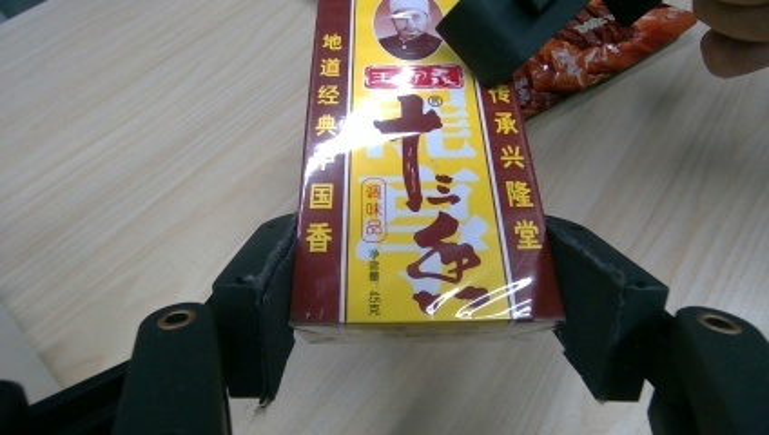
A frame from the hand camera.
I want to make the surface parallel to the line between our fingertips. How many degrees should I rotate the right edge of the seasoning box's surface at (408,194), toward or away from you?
Turn it toward me by 1 deg
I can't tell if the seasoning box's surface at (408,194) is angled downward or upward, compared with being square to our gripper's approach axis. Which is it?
Up
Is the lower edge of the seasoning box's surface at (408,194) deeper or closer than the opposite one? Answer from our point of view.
Closer
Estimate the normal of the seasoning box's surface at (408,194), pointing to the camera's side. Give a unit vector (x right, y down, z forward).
[0.01, -0.44, -0.90]
